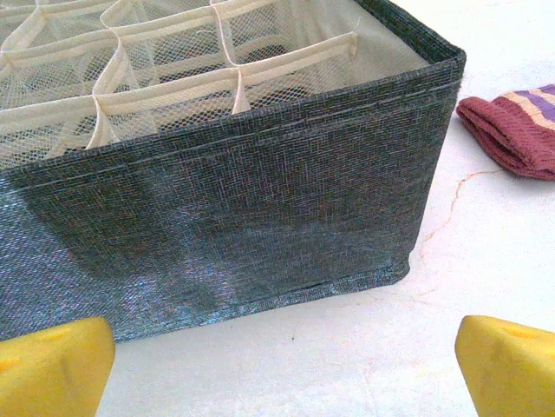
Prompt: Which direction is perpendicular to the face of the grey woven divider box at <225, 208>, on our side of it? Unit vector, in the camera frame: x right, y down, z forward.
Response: (0.21, 0.69, -0.70)

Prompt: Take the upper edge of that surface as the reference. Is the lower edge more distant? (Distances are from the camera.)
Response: yep

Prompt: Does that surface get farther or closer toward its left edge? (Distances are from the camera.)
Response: closer

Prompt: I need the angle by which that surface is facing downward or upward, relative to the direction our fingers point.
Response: 19 degrees downward

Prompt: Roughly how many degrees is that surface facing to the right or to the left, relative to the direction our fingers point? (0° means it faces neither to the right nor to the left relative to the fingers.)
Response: 13 degrees to the right

